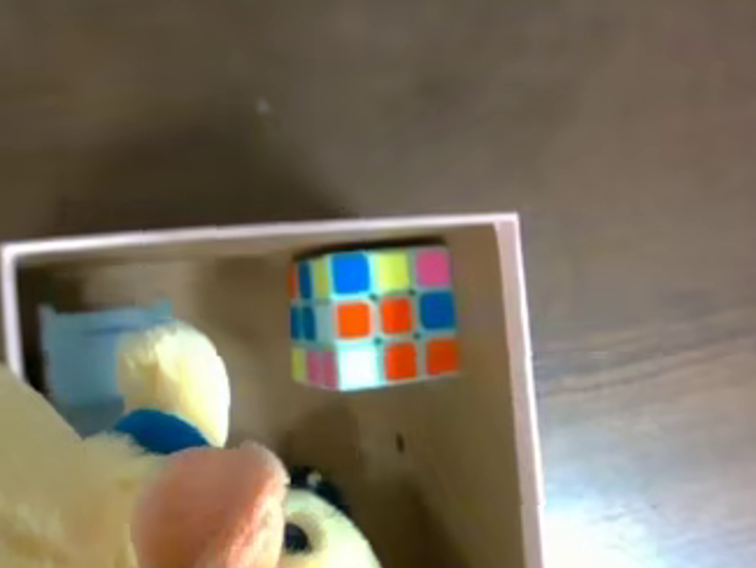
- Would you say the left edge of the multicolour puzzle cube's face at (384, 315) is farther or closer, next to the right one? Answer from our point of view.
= Closer.
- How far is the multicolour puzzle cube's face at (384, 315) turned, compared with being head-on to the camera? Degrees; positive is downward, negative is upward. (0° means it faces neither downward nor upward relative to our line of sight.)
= -2
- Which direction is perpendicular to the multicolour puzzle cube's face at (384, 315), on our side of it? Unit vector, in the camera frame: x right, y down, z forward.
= (0.40, -0.06, -0.91)
